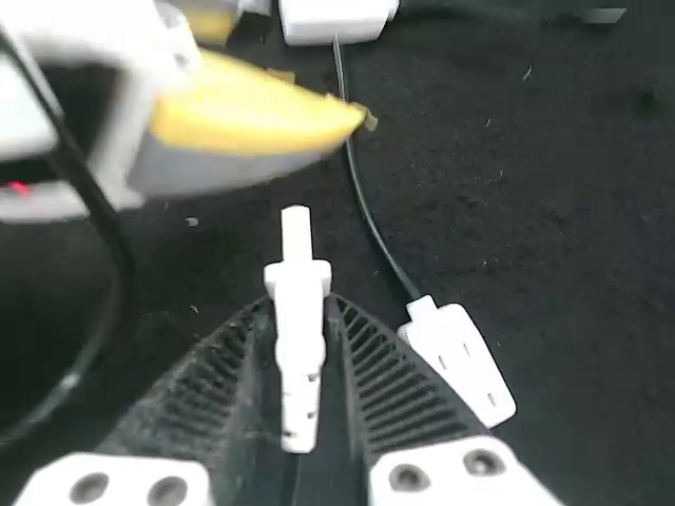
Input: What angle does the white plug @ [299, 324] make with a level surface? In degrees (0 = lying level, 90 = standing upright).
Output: 15 degrees.
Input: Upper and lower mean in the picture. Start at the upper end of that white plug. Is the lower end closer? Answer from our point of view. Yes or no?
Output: Yes.
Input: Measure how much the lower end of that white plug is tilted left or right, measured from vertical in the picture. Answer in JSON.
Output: {"direction": "right", "degrees": 1}
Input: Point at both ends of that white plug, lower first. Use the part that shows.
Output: [303, 453] and [296, 206]
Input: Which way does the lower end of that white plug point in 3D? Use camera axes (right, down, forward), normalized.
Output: [0.06, 0.89, -0.45]
